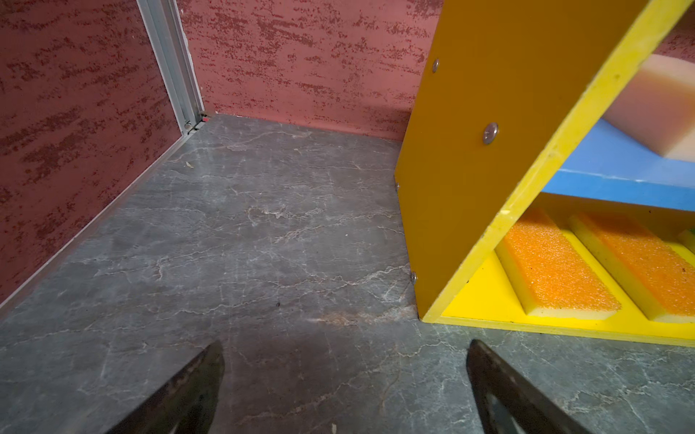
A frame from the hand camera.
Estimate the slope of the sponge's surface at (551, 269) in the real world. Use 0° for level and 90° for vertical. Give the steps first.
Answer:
Normal (right, down, forward): x=0.10, y=-0.71, z=-0.70
Up: x=0.12, y=-0.71, z=-0.69
Result: 1 degree
